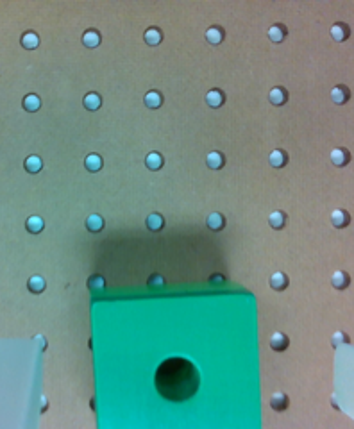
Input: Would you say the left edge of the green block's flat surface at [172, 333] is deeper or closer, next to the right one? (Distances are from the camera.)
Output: closer
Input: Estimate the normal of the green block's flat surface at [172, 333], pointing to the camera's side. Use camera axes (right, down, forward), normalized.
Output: (0.18, 0.02, -0.98)
